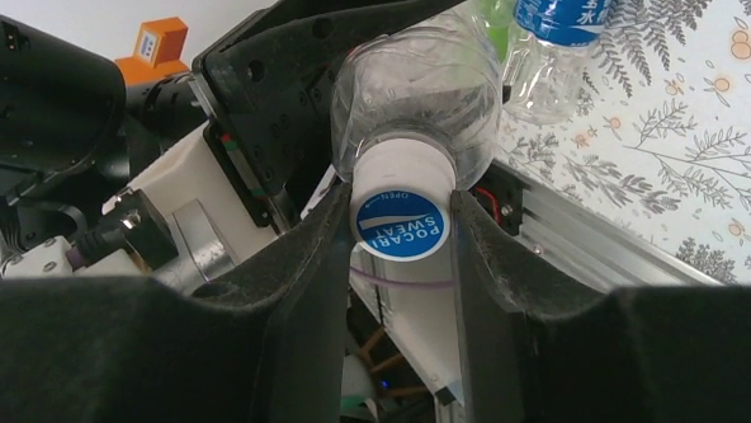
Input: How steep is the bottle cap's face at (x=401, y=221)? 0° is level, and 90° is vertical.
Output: 57°.
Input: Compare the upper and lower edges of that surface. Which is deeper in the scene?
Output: Lower.
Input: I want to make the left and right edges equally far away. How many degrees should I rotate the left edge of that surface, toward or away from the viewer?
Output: Turn it 4° toward the viewer.
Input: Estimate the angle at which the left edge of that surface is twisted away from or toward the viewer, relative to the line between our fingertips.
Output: 2° away.
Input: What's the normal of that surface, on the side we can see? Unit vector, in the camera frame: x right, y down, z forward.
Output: [-0.10, 0.57, -0.82]
